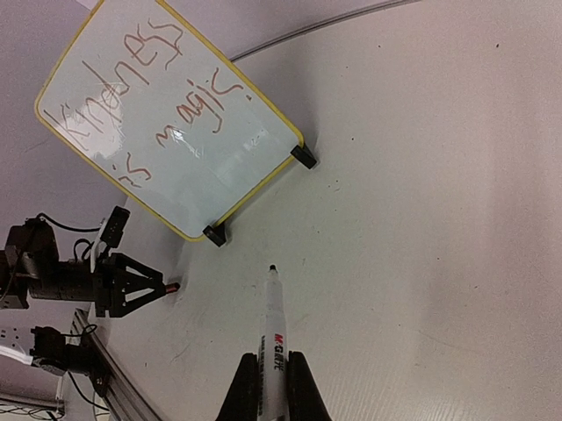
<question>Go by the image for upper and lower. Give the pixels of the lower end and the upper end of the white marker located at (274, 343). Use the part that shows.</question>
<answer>(272, 420) and (276, 265)</answer>
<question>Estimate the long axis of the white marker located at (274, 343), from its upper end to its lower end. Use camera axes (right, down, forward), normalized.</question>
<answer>x=0.00, y=0.40, z=-0.92</answer>
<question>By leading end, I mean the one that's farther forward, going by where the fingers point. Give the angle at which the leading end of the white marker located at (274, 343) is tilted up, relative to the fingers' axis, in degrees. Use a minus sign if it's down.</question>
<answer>-3</answer>
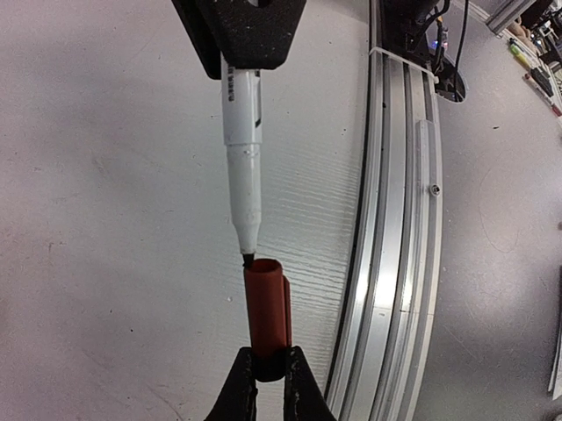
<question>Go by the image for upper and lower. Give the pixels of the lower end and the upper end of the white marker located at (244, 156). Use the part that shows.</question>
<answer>(248, 255) and (241, 57)</answer>
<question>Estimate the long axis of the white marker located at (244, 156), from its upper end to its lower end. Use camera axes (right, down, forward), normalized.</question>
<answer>x=0.02, y=0.97, z=0.26</answer>
